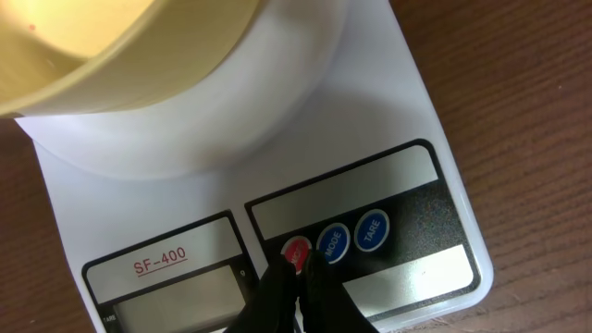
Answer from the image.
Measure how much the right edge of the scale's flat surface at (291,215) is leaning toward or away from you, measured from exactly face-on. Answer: Toward by 8 degrees
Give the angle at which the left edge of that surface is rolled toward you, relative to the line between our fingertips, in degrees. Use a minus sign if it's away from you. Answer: -7
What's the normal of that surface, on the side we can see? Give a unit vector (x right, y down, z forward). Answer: [-0.13, 0.05, -0.99]
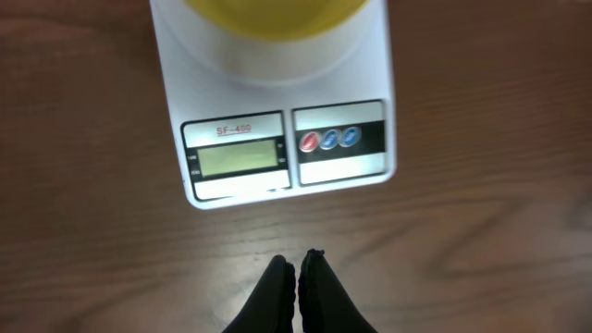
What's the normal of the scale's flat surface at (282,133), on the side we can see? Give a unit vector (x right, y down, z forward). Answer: [0.14, 0.21, -0.97]
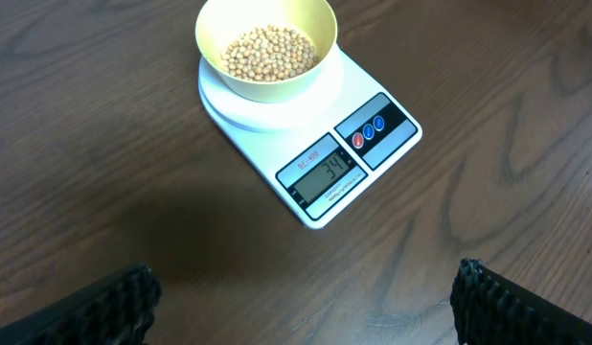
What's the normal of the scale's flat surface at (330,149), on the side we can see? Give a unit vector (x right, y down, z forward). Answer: [0.07, -0.31, -0.95]
